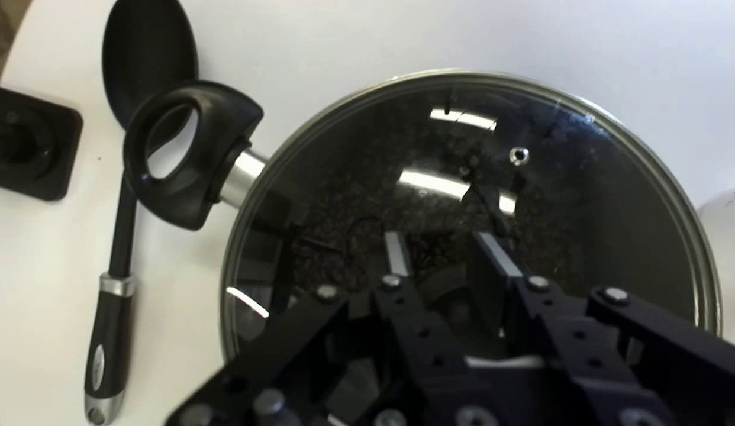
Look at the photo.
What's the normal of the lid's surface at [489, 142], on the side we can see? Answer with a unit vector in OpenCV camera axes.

x=-0.06, y=0.08, z=-1.00

